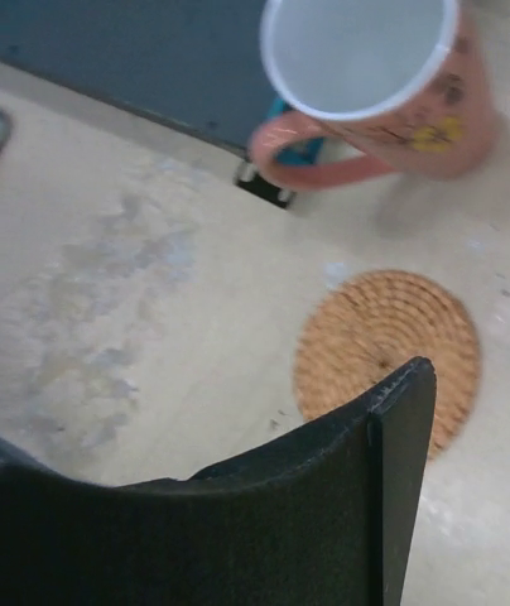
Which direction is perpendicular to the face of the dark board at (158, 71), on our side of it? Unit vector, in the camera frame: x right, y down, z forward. x=-0.62, y=-0.16, z=-0.77
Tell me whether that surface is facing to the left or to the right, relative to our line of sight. to the left
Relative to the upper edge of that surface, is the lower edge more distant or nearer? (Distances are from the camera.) nearer
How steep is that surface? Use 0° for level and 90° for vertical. 0 degrees
